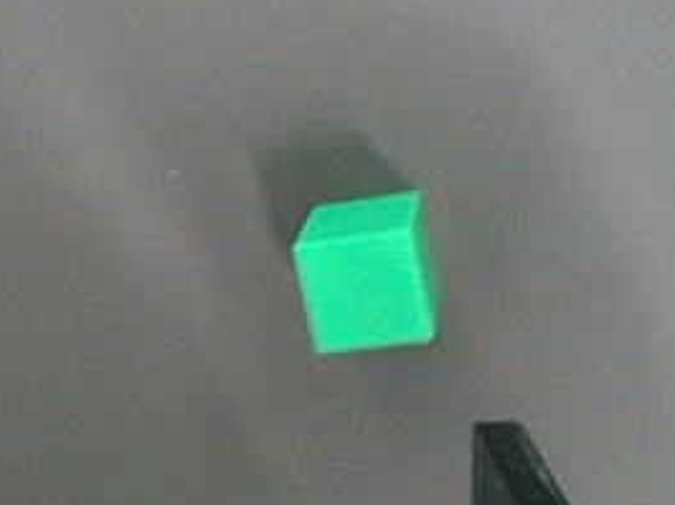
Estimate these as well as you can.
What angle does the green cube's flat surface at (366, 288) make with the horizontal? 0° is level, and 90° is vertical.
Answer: 1 degree
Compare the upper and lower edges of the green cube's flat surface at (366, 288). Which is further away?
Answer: Lower
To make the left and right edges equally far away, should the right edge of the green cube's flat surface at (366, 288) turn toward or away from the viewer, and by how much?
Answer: Turn it away from the viewer by 6 degrees
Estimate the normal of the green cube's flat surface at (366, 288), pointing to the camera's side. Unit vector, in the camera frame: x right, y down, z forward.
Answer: [-0.12, 0.38, -0.92]
